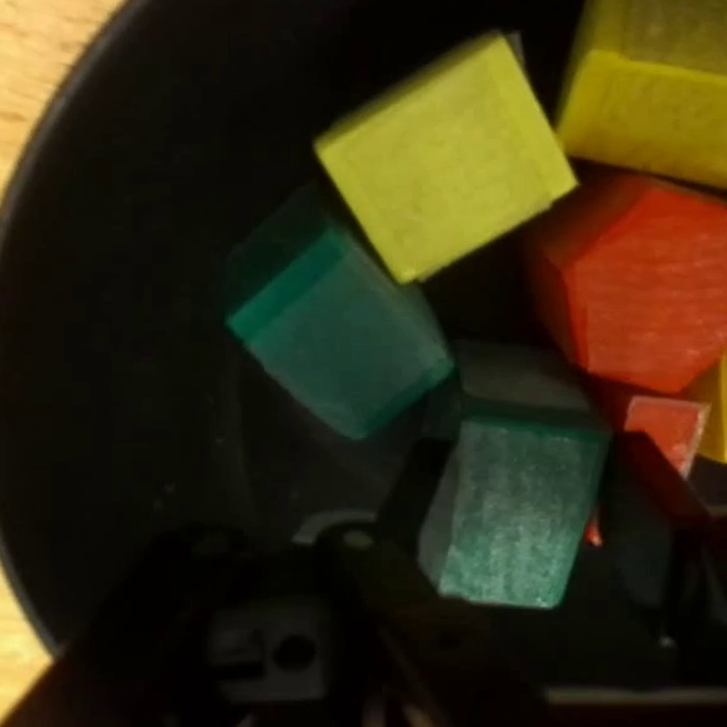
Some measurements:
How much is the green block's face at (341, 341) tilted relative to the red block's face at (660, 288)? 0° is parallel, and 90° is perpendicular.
5 deg
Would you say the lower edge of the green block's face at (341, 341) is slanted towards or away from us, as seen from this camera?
away
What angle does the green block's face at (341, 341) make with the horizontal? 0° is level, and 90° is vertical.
4 deg
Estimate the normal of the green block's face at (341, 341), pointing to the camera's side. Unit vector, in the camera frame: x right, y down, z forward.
(0.12, 0.37, -0.92)
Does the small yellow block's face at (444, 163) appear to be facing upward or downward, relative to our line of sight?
down
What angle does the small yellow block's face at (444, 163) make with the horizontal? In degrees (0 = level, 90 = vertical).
4 deg
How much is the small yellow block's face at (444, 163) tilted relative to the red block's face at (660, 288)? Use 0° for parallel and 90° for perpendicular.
4 deg
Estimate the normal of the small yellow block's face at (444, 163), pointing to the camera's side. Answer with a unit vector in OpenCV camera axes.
(0.06, 0.47, -0.88)
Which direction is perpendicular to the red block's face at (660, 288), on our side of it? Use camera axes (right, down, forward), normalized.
(0.05, 0.41, -0.91)
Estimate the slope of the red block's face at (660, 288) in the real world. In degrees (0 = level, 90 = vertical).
1 deg
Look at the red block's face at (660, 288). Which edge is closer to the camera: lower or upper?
upper
